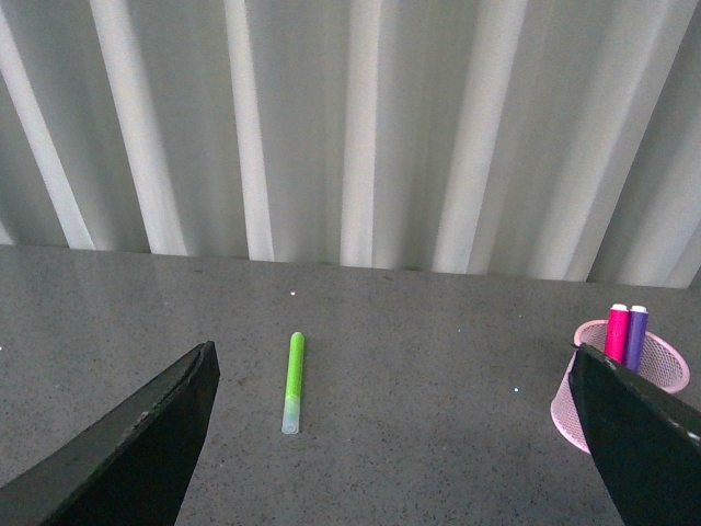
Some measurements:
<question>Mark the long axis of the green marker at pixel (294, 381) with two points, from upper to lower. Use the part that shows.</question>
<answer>(297, 332) and (290, 433)</answer>
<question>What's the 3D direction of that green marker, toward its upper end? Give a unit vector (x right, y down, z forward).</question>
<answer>x=-0.05, y=-0.56, z=0.83</answer>
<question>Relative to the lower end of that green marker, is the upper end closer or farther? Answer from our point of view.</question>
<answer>farther</answer>
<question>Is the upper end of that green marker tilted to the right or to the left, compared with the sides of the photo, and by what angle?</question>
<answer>4° right</answer>
